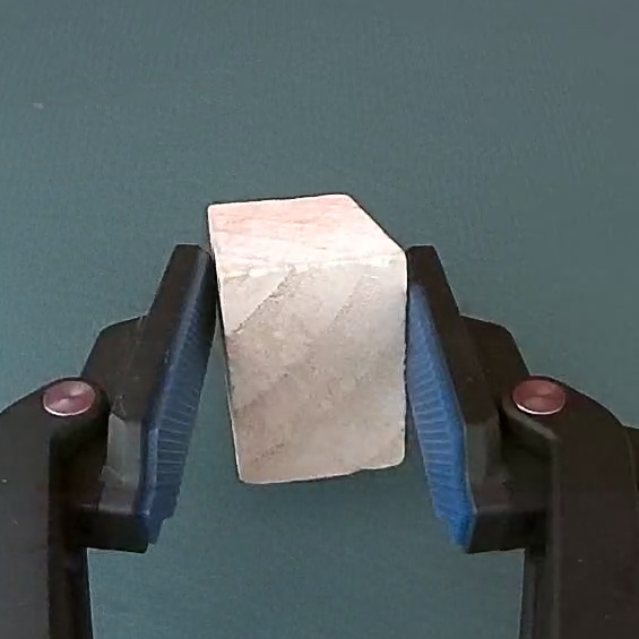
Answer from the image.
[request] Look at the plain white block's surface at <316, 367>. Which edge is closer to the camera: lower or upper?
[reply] The upper edge.
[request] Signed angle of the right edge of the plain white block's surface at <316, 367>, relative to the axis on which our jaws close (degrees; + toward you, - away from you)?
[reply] -9
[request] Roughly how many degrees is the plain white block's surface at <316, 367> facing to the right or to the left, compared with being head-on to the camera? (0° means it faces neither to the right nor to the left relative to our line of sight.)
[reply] 11° to the right.
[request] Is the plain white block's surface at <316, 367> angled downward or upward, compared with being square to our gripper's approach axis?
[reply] Upward.
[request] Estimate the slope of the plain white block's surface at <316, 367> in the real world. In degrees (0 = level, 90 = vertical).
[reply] 49°.
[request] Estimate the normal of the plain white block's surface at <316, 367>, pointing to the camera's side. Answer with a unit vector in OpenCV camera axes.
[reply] x=0.18, y=0.37, z=-0.91
